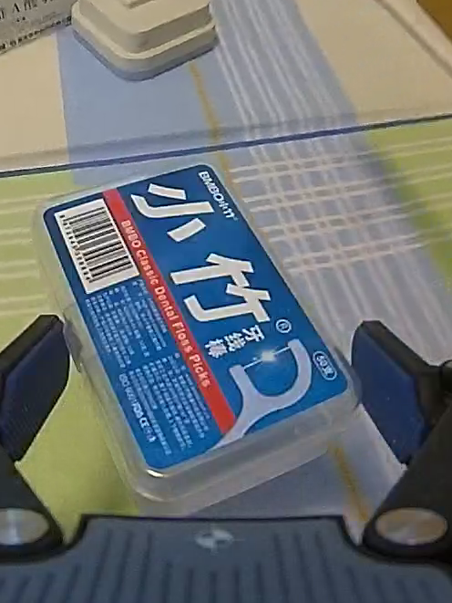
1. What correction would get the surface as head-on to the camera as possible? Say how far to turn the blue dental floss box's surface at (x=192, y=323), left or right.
turn it left by 2°
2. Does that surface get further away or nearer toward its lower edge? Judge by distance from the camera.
nearer
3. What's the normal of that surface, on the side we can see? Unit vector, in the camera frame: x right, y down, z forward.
[0.07, -0.53, -0.84]
